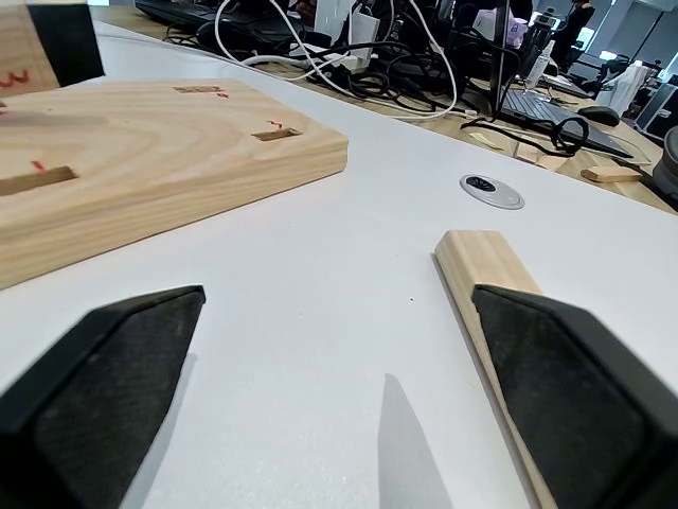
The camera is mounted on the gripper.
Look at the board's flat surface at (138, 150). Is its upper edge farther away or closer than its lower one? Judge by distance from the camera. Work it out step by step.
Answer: Normal (right, down, forward): [0.22, -0.75, -0.63]
Result: Farther away
